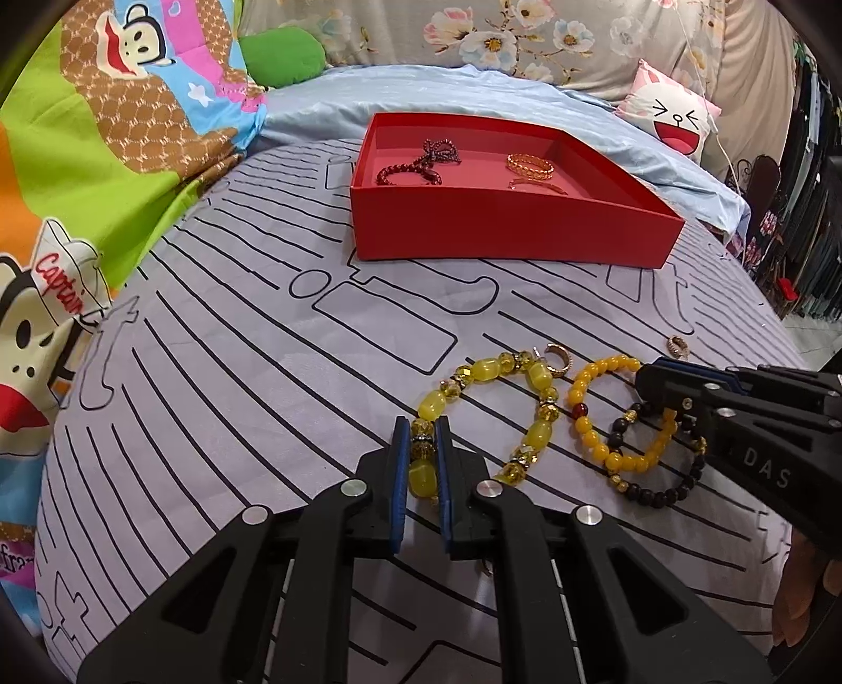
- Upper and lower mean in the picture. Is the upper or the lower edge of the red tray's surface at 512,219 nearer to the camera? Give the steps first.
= Normal (right, down, forward): [0.08, 0.80, -0.60]
Result: The upper edge
